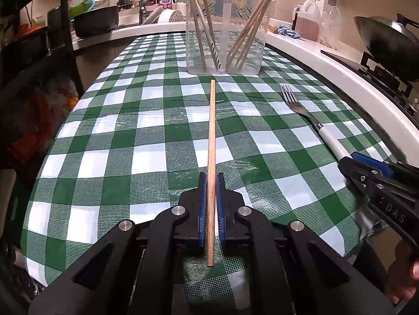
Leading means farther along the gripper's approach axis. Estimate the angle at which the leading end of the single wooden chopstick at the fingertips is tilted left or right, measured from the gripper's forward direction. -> 1 degree right
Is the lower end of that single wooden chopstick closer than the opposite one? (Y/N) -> Y
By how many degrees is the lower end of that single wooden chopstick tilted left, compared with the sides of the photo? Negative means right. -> 1
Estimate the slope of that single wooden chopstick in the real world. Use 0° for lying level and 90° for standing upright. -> 1 degree
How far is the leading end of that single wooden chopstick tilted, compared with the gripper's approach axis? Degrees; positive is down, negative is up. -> -26
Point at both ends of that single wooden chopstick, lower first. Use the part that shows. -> column 209, row 266 and column 213, row 79
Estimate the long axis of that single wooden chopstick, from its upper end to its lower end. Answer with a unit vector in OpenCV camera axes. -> (-0.02, 0.75, -0.66)
